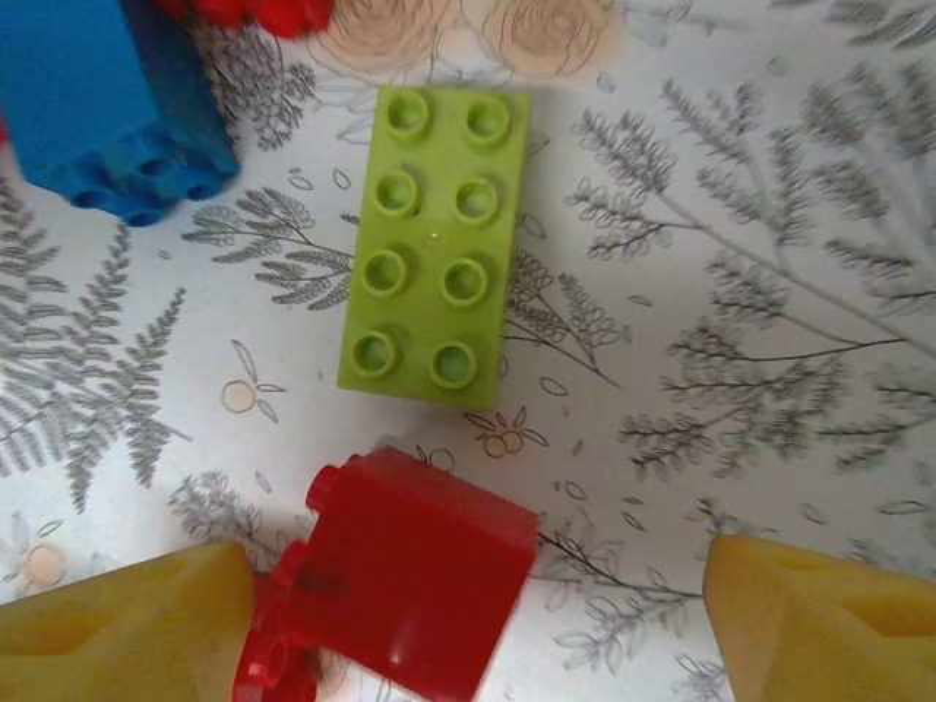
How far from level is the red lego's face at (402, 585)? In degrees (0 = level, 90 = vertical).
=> 2°.
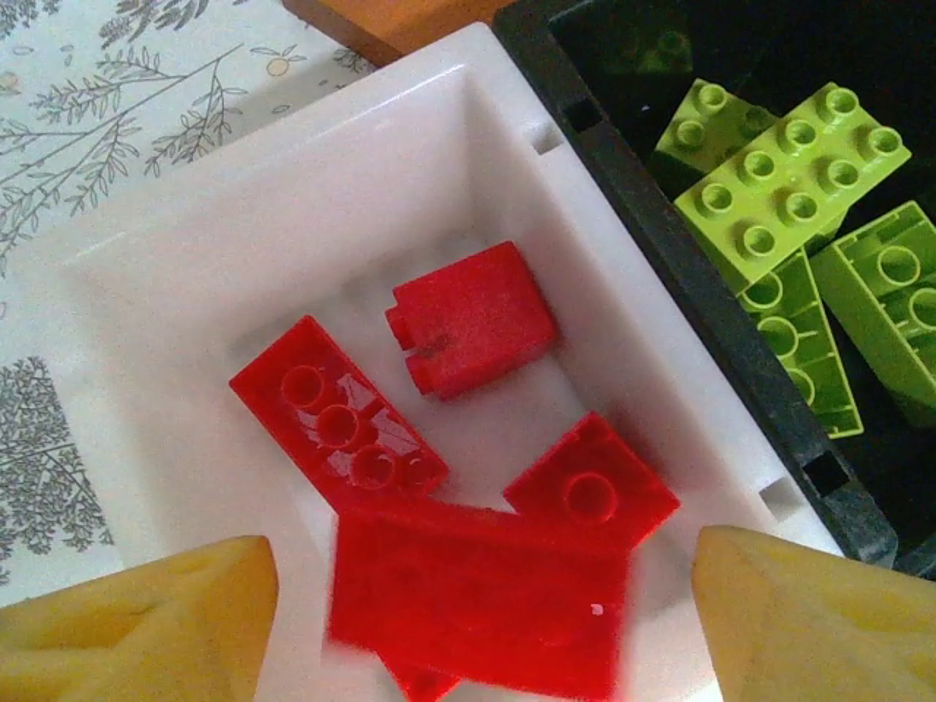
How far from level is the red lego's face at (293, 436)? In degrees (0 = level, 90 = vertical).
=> 2°.
